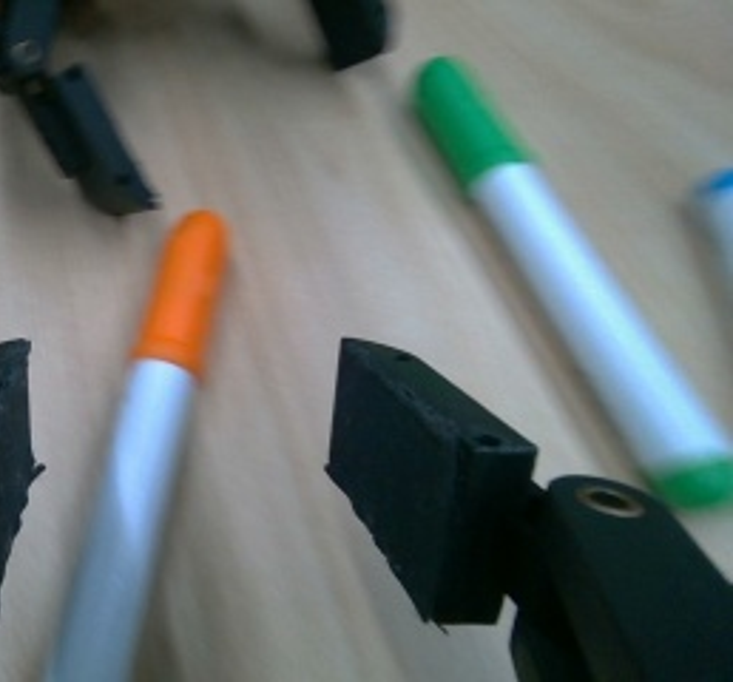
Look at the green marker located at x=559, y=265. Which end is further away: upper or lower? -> upper
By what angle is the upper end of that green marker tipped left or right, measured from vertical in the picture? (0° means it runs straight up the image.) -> left by 35 degrees
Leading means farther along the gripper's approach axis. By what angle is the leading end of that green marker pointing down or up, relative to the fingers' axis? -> up by 44 degrees
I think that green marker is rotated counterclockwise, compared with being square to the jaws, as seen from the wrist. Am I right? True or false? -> true
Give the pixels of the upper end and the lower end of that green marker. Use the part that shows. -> x=421, y=66 and x=725, y=501
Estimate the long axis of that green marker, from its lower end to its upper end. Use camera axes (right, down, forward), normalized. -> x=-0.39, y=-0.86, z=0.34
